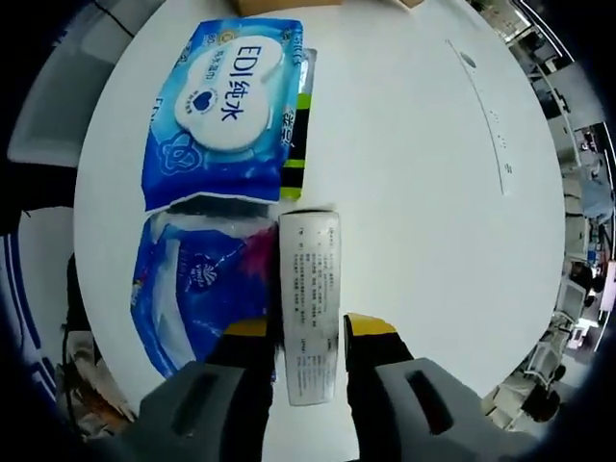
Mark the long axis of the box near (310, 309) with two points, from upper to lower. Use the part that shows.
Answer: (310, 211) and (311, 406)
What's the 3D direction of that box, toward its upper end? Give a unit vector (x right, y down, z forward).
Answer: (-0.01, -0.99, 0.12)
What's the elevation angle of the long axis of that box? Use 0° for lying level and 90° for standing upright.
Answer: 8°
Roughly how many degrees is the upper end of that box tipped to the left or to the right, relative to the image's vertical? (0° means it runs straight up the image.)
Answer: 0°
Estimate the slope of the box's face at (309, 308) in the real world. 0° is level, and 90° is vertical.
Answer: 9°
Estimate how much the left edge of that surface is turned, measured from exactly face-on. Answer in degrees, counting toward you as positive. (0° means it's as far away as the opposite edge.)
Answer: 8
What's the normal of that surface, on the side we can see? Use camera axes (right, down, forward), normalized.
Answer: (0.12, -0.13, -0.98)
